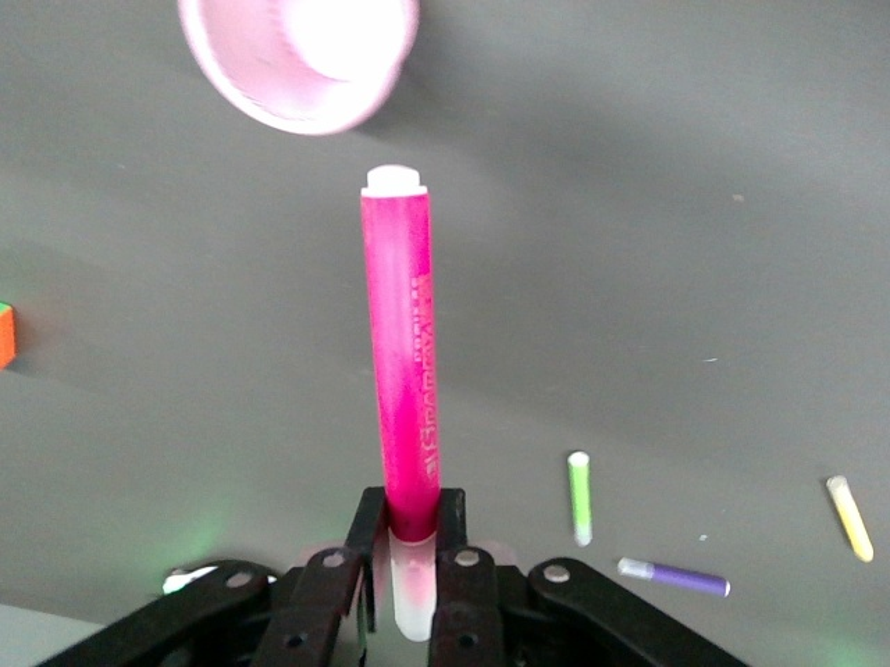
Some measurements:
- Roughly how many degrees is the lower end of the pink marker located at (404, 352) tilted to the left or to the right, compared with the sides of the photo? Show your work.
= Ends: lower (418, 541); upper (390, 165)
Result: 4 degrees to the right
